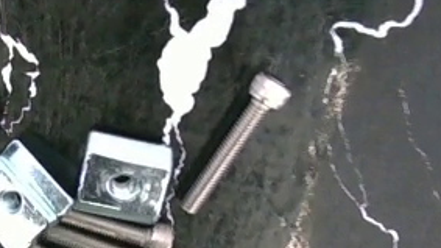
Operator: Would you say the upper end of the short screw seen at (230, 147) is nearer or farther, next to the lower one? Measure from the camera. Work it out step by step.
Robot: Ends: upper (276, 79); lower (186, 212)
Axis, lower to upper (right, down, forward): [0.53, -0.83, -0.18]
Result: nearer
